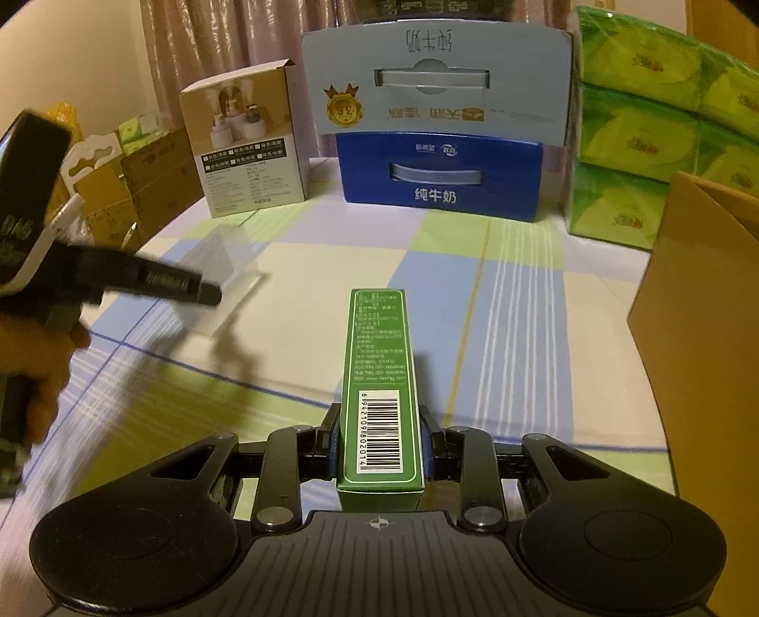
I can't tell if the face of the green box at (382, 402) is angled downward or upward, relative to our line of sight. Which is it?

Upward.

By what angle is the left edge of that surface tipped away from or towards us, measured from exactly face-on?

2 degrees away from us.

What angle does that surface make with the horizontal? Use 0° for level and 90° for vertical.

3 degrees.

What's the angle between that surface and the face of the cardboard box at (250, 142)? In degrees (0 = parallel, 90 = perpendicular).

89 degrees.

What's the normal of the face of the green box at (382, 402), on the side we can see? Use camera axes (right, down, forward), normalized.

[-0.03, -0.75, -0.66]

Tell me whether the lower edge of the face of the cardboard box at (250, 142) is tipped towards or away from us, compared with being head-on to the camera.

Away from us.

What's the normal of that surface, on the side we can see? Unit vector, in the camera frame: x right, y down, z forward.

[0.09, 0.65, -0.76]

